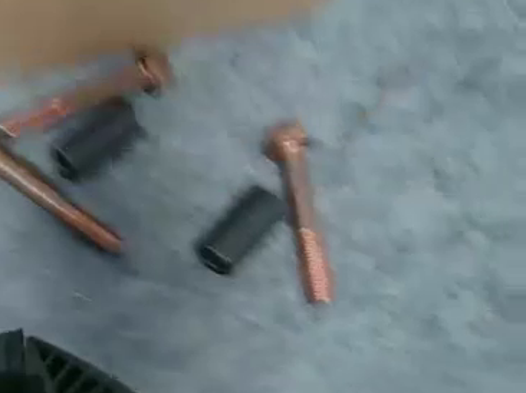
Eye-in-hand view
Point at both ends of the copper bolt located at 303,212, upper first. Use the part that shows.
284,122 and 322,302

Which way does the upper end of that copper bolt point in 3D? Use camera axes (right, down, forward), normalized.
(-0.20, -0.96, 0.19)

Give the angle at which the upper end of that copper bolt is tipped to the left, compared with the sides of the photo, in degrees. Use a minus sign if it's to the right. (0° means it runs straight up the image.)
12

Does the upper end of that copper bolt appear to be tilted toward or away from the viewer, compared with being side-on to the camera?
away from the viewer

